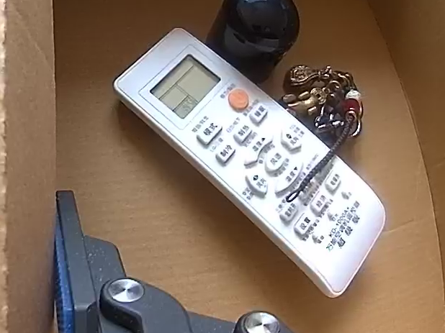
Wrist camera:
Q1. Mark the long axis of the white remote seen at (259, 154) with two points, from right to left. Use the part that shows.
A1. (369, 263) and (140, 50)

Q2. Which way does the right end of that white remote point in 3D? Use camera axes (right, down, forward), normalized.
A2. x=0.74, y=0.67, z=-0.07

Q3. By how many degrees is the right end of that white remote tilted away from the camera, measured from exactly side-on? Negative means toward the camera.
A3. -2

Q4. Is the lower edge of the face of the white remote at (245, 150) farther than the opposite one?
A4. no

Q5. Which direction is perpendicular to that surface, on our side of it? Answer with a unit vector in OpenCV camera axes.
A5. x=0.23, y=-0.34, z=-0.91

